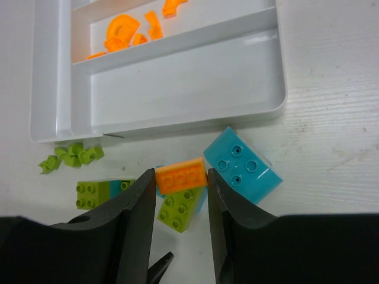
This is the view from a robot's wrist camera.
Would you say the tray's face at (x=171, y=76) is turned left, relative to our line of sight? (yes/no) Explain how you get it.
Normal (right, down, forward): x=-0.38, y=-0.07, z=-0.92
Result: yes
